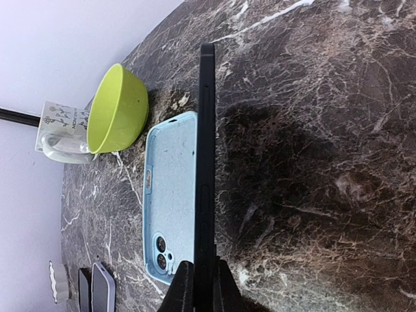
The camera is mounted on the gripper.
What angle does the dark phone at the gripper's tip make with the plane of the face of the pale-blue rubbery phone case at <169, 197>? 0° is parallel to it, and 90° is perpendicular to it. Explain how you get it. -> Ends: upper <206, 43>; lower <203, 311>
Axis, lower to upper (right, down, forward): (0.01, -0.96, 0.29)
Other normal: (-0.67, -0.16, -0.72)
Result: 3 degrees
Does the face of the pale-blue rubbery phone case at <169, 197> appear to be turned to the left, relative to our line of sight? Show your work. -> Normal (right, down, forward): (-0.67, -0.16, -0.72)
Result: yep
